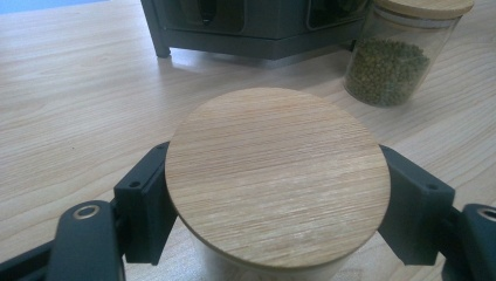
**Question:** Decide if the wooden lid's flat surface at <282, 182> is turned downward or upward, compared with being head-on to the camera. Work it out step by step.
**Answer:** Normal (right, down, forward): x=0.02, y=-0.65, z=-0.76
Result: Upward.

